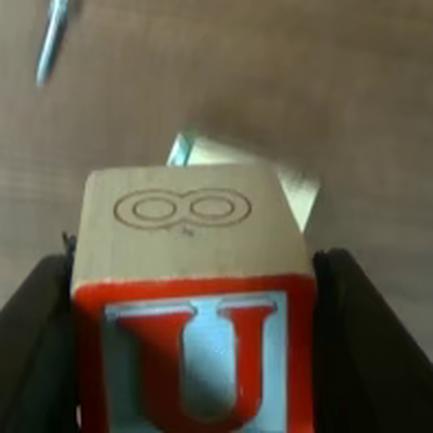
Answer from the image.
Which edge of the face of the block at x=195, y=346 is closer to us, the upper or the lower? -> The upper edge.
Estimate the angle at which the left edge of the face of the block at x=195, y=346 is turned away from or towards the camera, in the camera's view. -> 4 deg towards the camera.
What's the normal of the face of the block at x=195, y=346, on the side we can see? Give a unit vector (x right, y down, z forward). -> (0.09, 0.38, -0.92)
